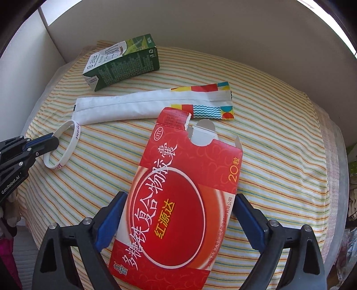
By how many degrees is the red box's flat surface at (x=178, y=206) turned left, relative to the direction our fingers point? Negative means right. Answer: 2
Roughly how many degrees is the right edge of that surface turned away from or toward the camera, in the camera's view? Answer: toward by 2°
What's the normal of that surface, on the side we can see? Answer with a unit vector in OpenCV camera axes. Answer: [-0.03, -0.39, -0.92]
